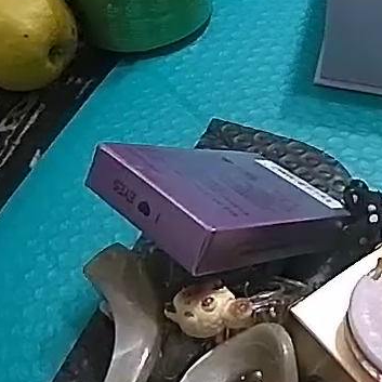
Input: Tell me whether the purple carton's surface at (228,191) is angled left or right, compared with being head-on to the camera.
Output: Right.
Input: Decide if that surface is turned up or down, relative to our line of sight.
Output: Up.
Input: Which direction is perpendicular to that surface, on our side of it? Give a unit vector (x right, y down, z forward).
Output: [0.40, -0.85, -0.34]
